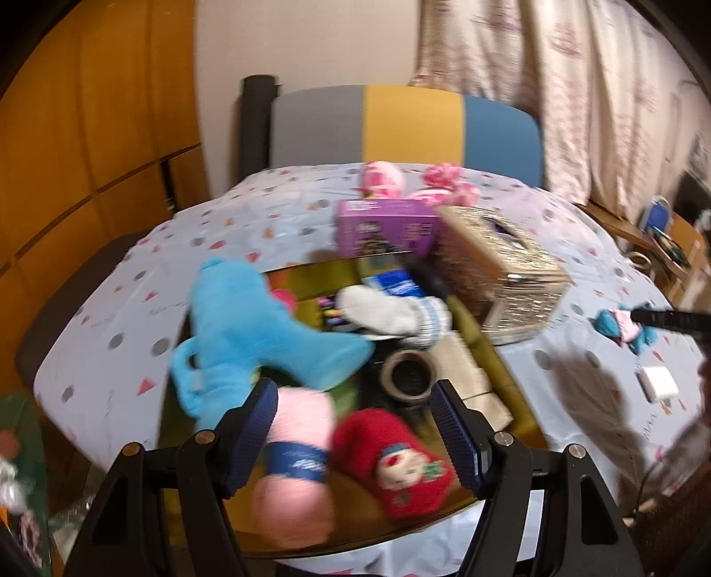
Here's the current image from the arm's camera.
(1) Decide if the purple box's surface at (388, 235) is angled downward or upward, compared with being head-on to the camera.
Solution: down
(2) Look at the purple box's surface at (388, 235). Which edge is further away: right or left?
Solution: right
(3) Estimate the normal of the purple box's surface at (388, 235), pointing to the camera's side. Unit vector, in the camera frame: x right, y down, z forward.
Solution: (0.11, 0.54, -0.83)
